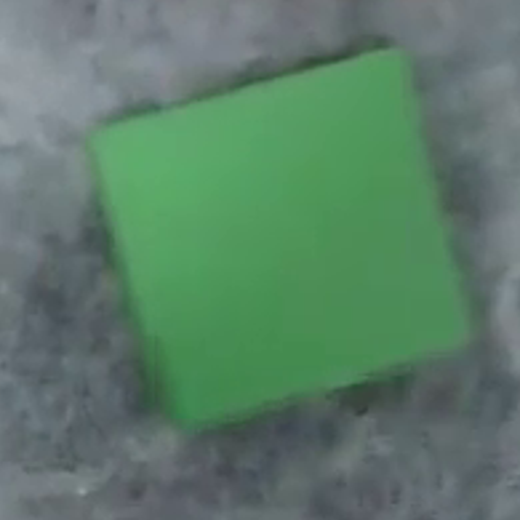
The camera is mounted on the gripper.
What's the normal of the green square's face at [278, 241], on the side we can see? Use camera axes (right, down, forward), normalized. [0.22, 0.00, -0.98]
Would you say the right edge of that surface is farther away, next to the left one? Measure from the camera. Yes.
